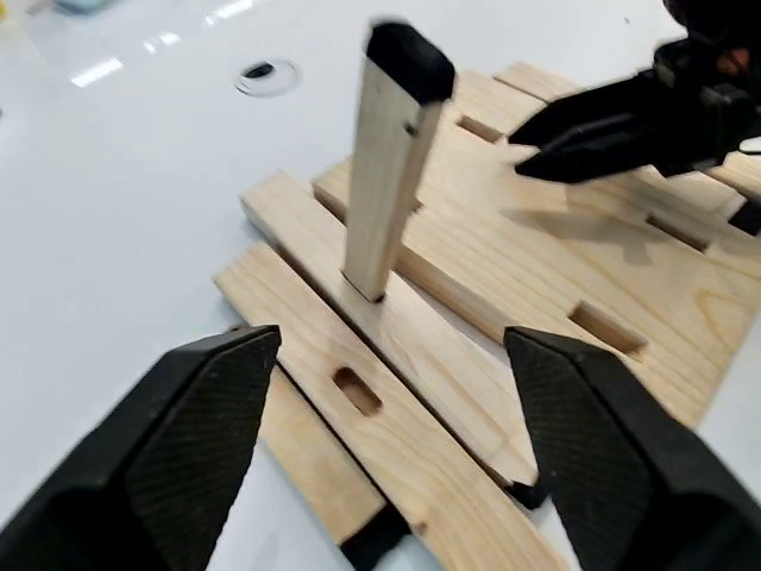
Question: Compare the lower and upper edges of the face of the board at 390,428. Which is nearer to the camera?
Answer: Lower.

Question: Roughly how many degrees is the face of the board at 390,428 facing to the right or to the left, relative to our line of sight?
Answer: Left by 2 deg.

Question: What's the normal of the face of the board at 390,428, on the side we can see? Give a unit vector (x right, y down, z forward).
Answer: [-0.06, -0.53, -0.84]

